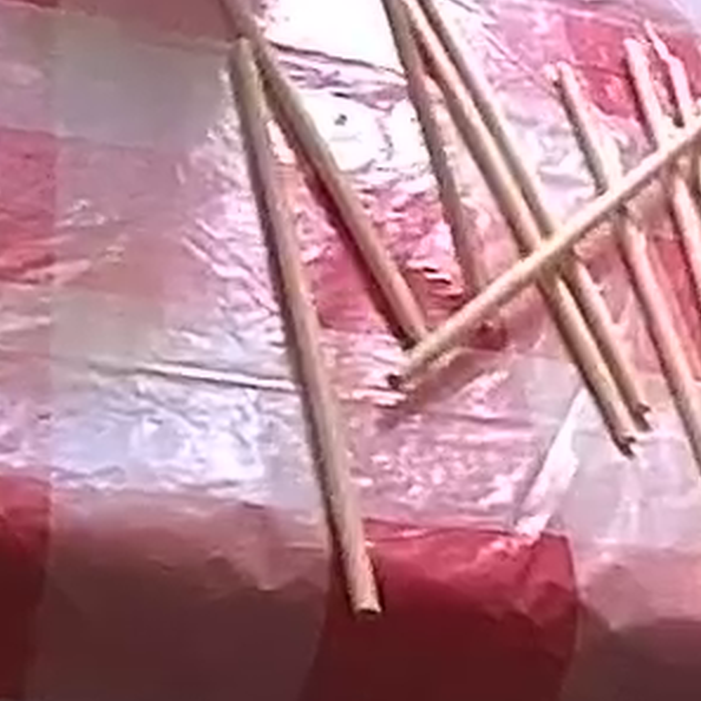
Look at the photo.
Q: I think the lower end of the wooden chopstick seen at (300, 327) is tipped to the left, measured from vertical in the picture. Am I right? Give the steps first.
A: Ends: lower (364, 615); upper (230, 40)
Result: no
